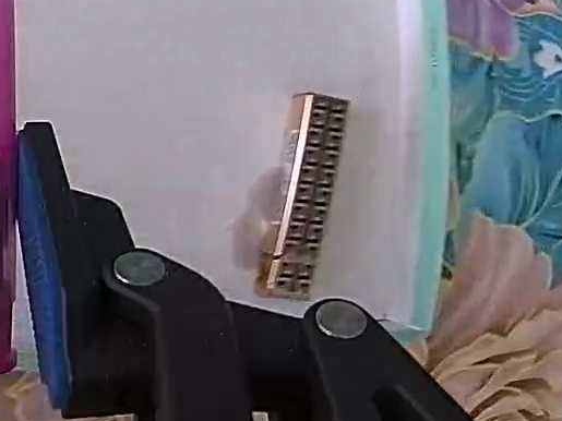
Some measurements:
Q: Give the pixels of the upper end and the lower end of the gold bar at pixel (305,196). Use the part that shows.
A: (321,93) and (282,298)
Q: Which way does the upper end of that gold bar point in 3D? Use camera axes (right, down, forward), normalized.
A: [0.17, -0.99, -0.01]
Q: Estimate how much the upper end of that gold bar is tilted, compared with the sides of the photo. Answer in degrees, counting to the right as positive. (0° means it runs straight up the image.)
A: 11
